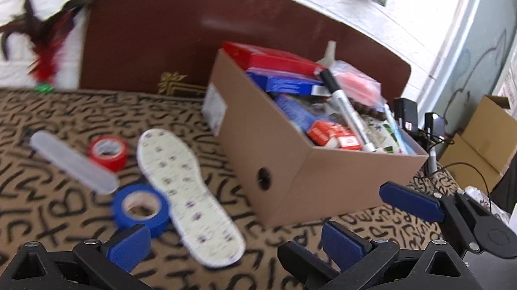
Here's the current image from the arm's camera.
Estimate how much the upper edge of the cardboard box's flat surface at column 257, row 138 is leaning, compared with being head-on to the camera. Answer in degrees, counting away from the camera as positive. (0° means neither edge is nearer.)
3
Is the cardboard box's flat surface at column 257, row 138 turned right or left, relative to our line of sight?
Left.
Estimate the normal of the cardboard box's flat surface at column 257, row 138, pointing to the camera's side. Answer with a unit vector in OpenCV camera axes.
x=-0.84, y=-0.02, z=-0.55
